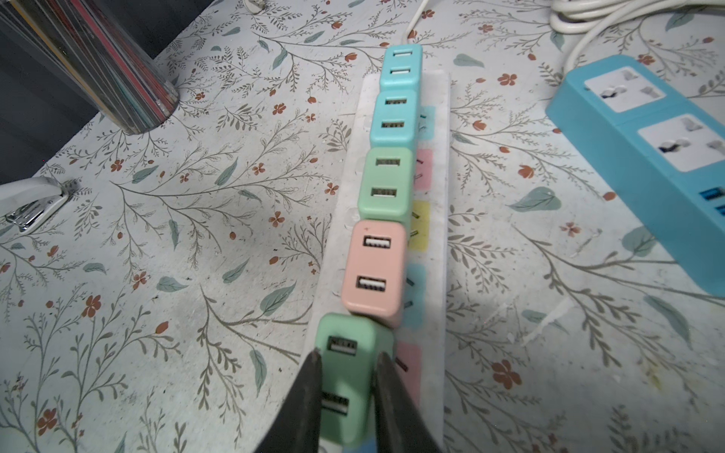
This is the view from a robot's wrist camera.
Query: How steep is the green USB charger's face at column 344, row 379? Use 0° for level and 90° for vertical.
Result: 0 degrees
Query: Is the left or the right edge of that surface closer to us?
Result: Right
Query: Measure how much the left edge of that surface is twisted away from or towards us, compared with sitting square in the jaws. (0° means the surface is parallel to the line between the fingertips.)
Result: 12 degrees away
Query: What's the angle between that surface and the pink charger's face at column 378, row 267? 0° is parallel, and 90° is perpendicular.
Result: 0 degrees
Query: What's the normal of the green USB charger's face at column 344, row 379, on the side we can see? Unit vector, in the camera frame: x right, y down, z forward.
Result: [-0.16, -0.43, -0.89]
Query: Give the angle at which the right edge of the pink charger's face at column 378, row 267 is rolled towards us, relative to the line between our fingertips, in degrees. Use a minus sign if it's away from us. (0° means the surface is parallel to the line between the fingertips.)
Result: 12
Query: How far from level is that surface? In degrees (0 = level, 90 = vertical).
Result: 0 degrees
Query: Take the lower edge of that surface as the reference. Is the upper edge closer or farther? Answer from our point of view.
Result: Farther
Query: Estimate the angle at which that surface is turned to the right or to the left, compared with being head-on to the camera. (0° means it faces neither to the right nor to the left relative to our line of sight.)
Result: 6 degrees left
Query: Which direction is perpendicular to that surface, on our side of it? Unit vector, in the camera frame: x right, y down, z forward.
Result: [-0.16, -0.43, -0.89]
